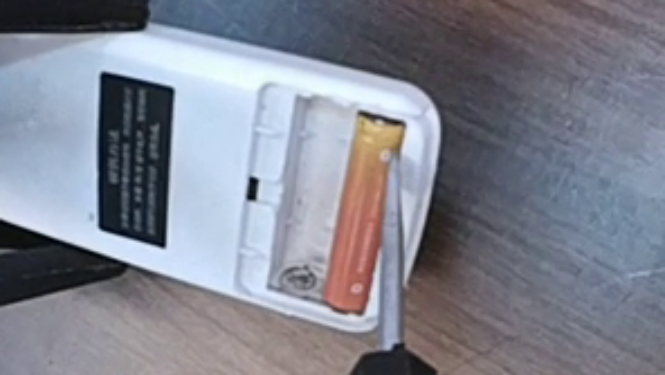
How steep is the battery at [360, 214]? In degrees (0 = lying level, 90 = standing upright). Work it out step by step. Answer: Ends: upper [376, 116]; lower [345, 312]
Axis, lower to upper (right, down, forward): x=0.13, y=-0.91, z=-0.39
Up: x=-0.24, y=-0.05, z=-0.97
Result: 24°
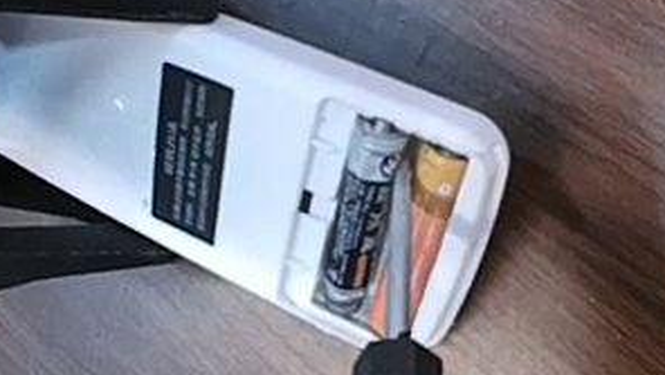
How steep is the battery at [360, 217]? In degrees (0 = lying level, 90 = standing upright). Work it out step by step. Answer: Ends: upper [383, 120]; lower [337, 313]
Axis, lower to upper (right, down, forward): x=0.18, y=-0.84, z=-0.51
Up: x=-0.45, y=-0.02, z=-0.89
Result: 23°
